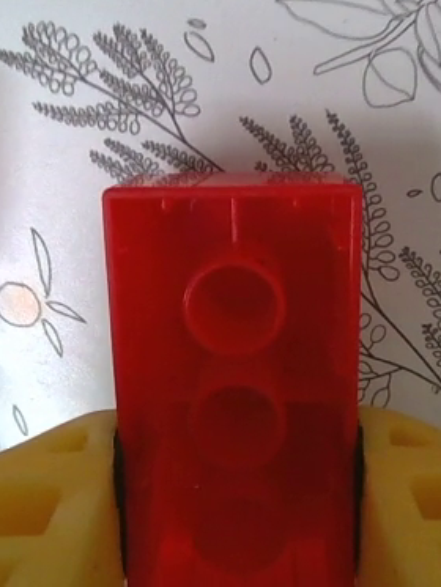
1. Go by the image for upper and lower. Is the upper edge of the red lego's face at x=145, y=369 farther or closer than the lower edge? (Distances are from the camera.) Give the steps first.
Normal (right, down, forward): [-0.03, 0.28, -0.96]
Result: closer
